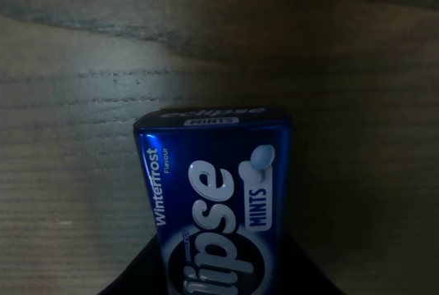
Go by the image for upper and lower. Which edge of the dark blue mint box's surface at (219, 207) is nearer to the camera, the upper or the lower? Upper
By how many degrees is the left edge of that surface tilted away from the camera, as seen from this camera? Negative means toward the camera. 4
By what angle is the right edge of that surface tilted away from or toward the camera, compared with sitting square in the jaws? Away by 3°
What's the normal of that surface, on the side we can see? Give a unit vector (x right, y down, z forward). x=-0.07, y=0.23, z=-0.97
